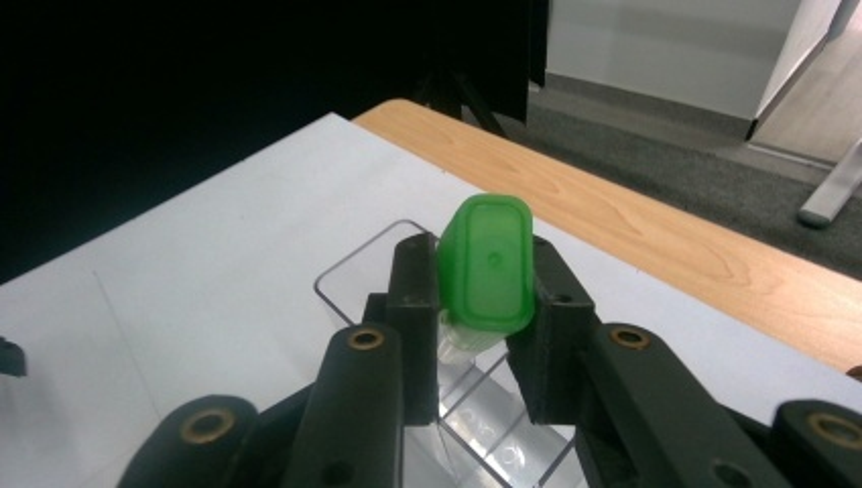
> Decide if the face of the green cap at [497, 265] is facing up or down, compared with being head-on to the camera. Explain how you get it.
Normal (right, down, forward): [0.03, -0.31, -0.95]
Result: up
